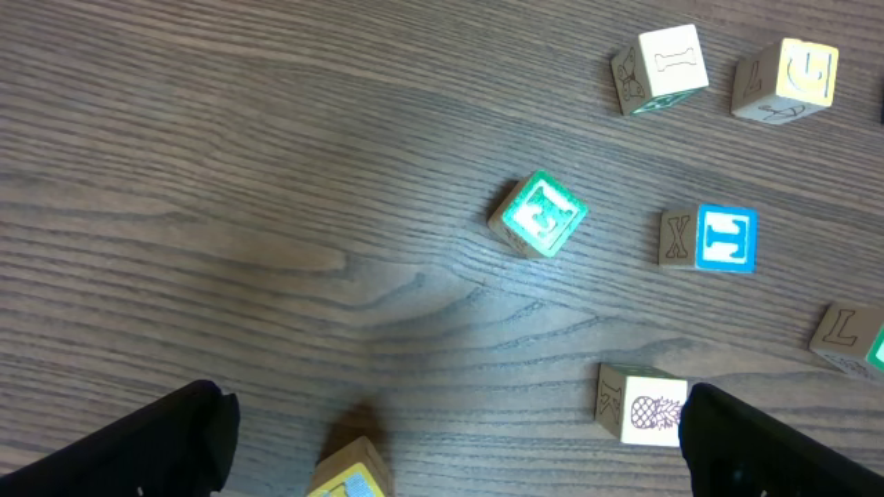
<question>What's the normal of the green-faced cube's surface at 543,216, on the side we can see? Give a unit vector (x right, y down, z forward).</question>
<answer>(0.06, -0.04, -1.00)</answer>
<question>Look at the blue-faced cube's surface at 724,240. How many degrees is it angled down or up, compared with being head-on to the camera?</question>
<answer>5 degrees up</answer>
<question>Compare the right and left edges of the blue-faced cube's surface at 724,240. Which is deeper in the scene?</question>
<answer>Right</answer>
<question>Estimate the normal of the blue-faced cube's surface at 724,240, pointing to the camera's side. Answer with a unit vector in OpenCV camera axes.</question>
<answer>(0.09, -0.05, -0.99)</answer>
